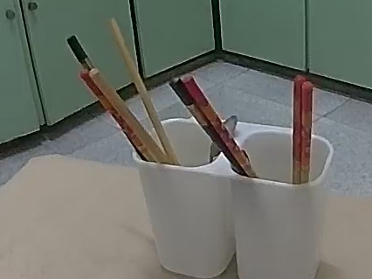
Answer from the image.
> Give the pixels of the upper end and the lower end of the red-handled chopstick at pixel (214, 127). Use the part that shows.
(177, 77) and (252, 177)
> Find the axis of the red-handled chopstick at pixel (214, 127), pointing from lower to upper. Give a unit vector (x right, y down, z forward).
x=-0.48, y=-0.59, z=-0.65
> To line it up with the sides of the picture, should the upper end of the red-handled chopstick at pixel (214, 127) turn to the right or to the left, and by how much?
Turn it right by 37 deg
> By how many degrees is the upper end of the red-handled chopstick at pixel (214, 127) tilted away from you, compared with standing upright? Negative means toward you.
-19
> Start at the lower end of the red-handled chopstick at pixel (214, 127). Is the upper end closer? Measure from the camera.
Yes
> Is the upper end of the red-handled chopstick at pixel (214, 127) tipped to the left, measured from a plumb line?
Yes
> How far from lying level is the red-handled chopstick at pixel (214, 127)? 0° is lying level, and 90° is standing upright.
60 deg
